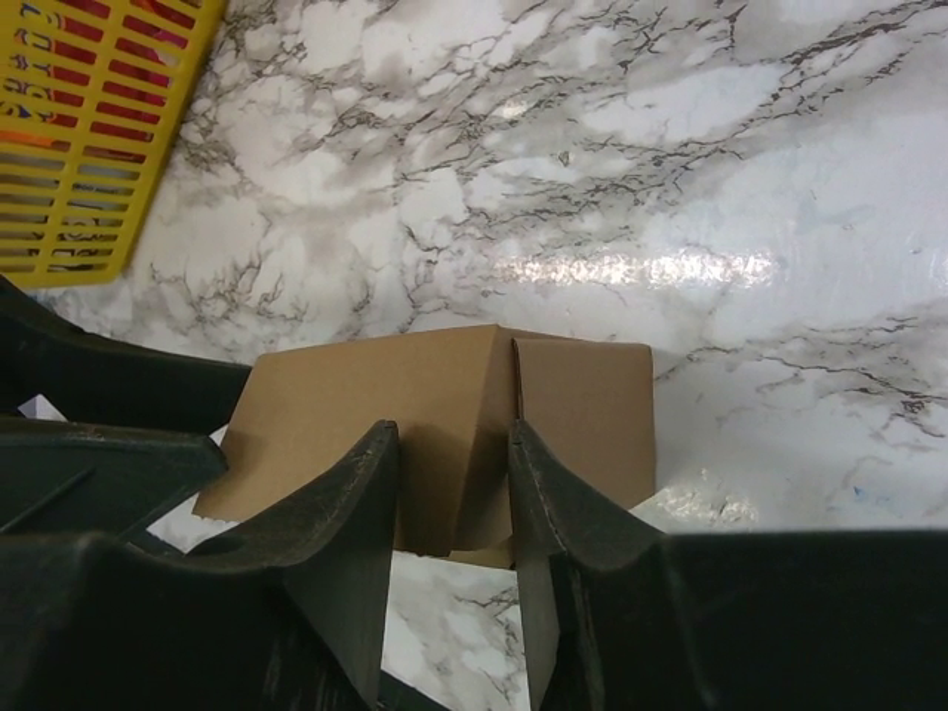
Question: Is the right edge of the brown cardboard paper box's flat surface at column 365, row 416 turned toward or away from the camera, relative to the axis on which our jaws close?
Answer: toward

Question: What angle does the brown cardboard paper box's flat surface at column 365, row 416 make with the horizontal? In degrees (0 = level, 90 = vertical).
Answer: 26 degrees

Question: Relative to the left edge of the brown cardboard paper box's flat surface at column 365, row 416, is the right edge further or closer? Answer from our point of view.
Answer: closer

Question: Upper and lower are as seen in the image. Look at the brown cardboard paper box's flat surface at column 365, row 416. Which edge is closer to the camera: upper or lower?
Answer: lower

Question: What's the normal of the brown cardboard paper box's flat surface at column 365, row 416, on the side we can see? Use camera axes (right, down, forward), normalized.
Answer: [-0.57, -0.41, -0.71]

